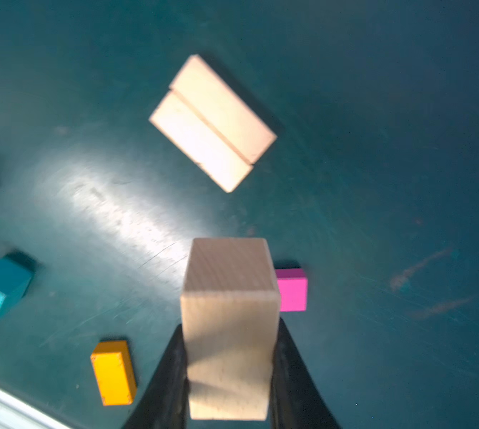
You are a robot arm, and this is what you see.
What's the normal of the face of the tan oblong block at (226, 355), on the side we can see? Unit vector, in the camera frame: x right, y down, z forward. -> [0.04, 0.42, -0.90]
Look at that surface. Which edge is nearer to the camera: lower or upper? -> the upper edge
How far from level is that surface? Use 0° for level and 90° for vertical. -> 6 degrees
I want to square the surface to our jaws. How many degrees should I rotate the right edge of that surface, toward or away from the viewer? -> turn it away from the viewer by 3 degrees
